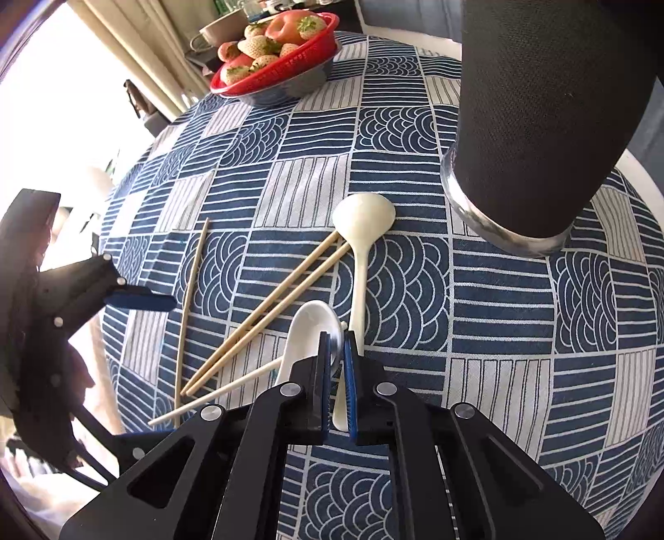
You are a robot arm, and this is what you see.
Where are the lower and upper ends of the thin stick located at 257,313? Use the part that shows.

180,394 and 337,232

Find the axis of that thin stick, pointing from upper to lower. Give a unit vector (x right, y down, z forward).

x=-0.71, y=0.70, z=-0.08

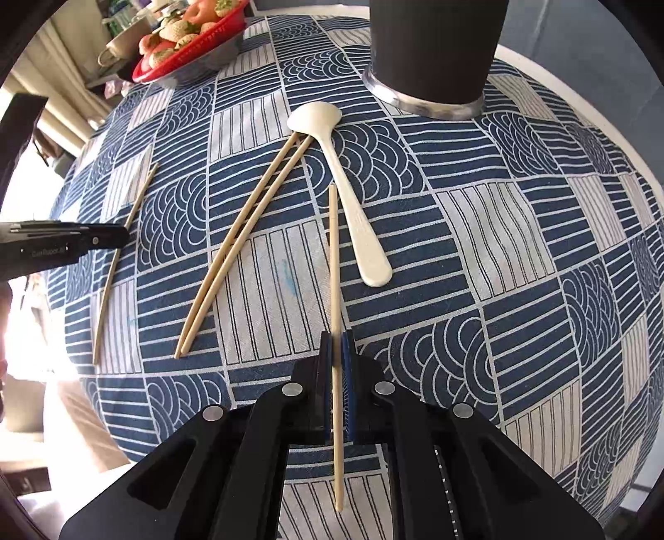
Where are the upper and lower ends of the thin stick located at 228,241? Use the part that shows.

297,133 and 175,357

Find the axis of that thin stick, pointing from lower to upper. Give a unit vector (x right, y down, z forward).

x=0.41, y=-0.88, z=0.22

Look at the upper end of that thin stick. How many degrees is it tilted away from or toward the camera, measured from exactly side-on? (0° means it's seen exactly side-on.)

10 degrees away

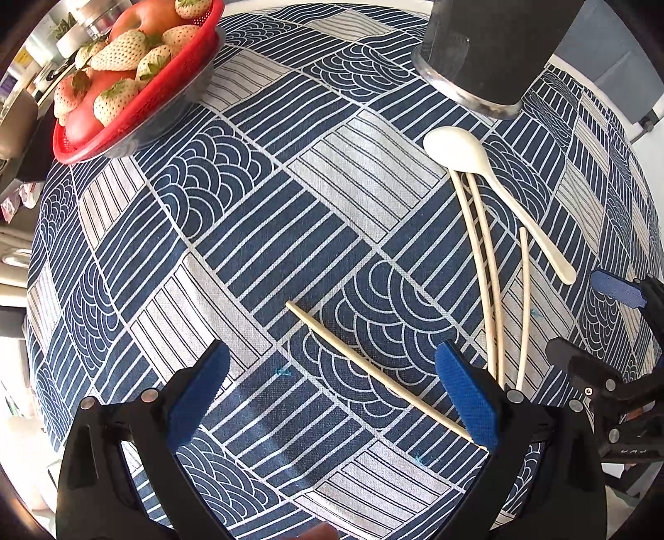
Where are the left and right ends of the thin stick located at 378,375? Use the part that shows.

286,301 and 473,439

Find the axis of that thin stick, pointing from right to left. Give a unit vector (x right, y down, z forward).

x=-0.78, y=-0.62, z=0.10

